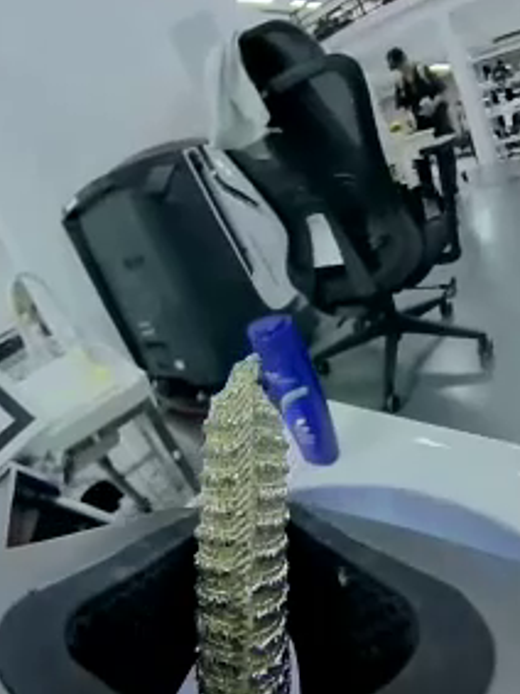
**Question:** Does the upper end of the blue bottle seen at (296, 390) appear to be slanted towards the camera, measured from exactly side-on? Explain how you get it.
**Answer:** Ends: upper (267, 315); lower (326, 466)
Axis, lower to upper (right, down, forward): [-0.35, -0.85, -0.38]
Result: yes

